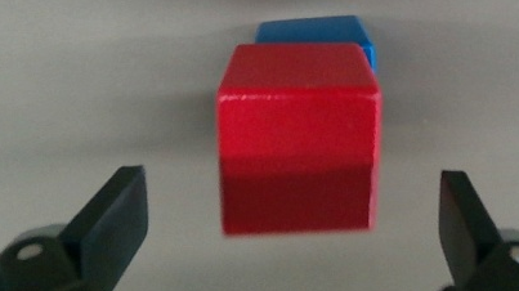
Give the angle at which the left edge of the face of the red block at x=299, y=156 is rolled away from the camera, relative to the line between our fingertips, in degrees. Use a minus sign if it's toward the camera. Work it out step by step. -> Normal (right, down, forward): [-0.05, 0.46, -0.89]
Line between the fingertips: [0.99, 0.00, -0.13]
Result: -4
